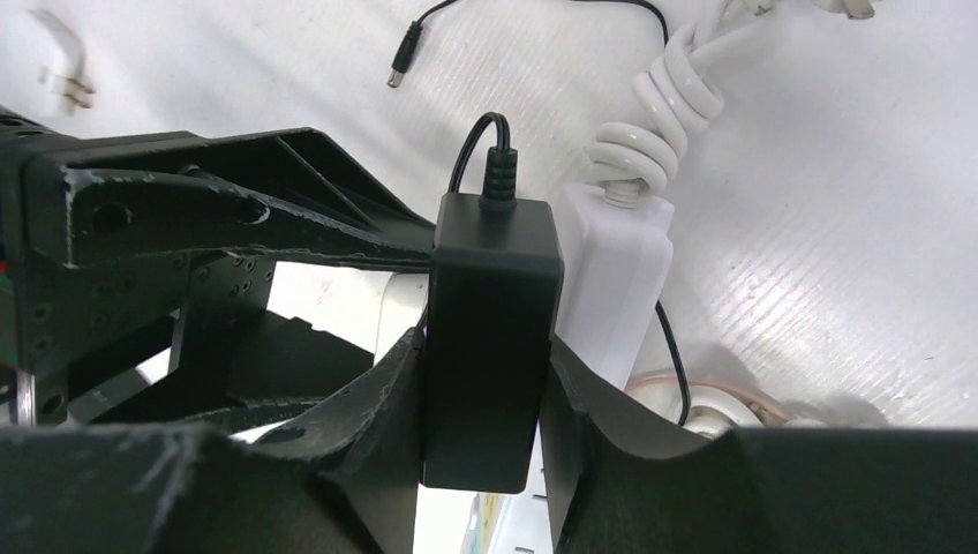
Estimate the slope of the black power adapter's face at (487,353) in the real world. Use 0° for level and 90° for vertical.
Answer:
22 deg
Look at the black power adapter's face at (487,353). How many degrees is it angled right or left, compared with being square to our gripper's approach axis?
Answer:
1 deg left
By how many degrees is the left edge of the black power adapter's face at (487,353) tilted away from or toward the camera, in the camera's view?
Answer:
2 deg away
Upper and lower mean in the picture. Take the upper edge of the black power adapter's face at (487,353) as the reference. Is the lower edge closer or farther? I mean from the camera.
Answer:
farther
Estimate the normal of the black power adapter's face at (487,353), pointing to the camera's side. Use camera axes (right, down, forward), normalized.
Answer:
[-0.02, 0.35, -0.94]
